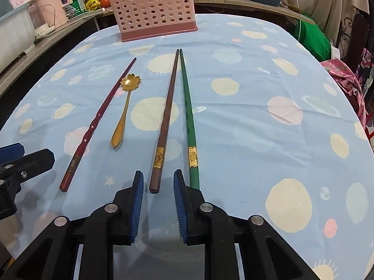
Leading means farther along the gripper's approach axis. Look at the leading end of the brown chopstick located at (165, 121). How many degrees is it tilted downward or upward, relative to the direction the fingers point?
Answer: 38 degrees up
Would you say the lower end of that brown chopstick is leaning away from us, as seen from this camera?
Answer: No
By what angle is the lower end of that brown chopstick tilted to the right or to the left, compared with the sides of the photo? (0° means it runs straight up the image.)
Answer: 10 degrees left
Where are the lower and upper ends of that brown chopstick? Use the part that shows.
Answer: (153, 193) and (177, 49)
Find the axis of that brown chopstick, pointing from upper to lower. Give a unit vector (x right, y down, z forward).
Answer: [-0.05, 0.81, -0.58]
